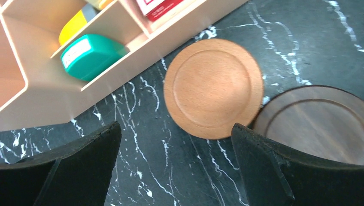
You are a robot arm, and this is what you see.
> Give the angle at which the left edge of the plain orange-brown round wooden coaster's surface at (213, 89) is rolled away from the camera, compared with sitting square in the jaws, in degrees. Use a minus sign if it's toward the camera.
20
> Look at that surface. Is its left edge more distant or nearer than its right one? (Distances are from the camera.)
More distant
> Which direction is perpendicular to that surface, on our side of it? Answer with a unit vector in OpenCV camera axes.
[-0.32, 0.01, -0.95]
